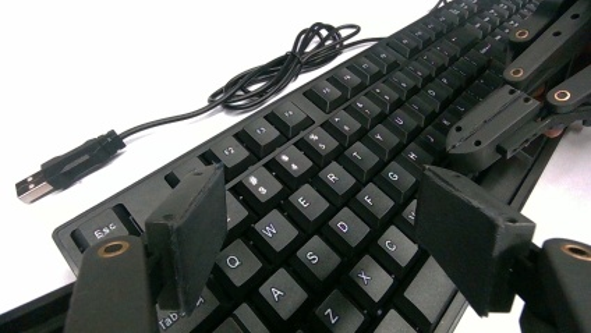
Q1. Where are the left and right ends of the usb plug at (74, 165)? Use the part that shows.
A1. (19, 197) and (120, 137)

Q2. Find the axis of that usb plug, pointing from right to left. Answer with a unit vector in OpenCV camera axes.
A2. [-0.71, 0.59, -0.39]

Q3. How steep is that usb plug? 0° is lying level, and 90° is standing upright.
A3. 7 deg

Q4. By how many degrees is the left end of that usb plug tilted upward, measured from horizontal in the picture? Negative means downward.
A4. -31

